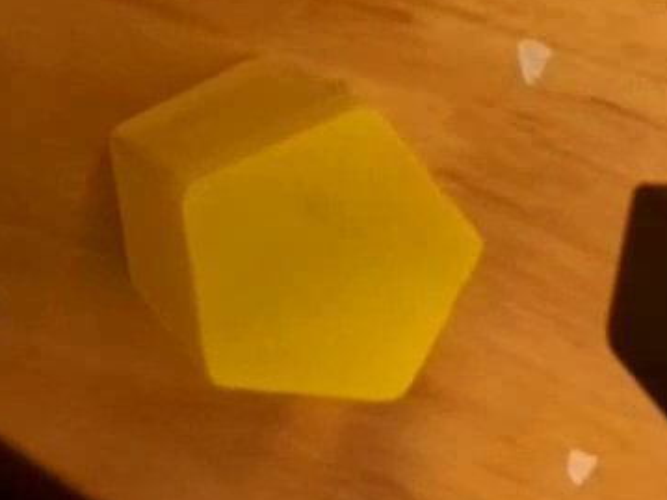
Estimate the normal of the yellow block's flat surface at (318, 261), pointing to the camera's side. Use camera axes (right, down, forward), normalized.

x=0.36, y=0.27, z=-0.89

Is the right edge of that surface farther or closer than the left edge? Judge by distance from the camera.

Farther

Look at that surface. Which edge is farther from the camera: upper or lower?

Lower

